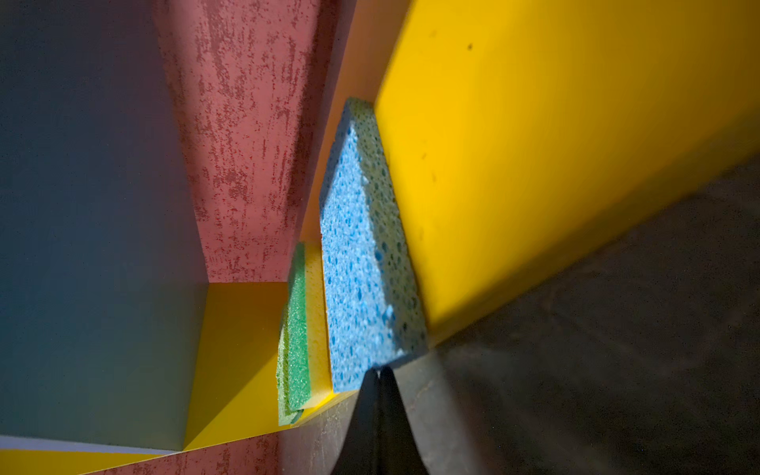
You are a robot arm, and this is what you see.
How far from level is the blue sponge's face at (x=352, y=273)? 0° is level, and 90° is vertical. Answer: 2°
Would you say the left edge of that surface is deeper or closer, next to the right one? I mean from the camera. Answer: deeper
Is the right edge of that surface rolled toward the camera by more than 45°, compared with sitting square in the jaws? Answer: yes
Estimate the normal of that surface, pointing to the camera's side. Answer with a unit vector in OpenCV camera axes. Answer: x=-0.89, y=-0.05, z=-0.45
